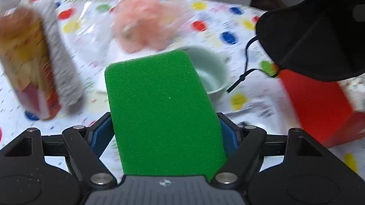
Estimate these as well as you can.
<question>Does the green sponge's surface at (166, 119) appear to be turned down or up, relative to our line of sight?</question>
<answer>up</answer>
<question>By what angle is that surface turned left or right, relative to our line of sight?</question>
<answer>0 deg</answer>
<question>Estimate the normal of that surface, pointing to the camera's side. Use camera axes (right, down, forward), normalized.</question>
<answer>(0.06, -0.37, -0.93)</answer>
